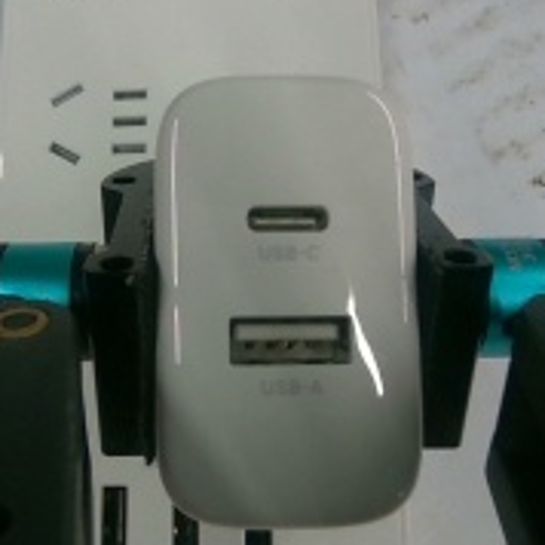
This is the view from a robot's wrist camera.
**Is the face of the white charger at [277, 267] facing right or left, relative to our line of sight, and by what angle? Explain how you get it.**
Normal (right, down, forward): (0.07, -0.18, -0.98)
Result: 5 degrees right.

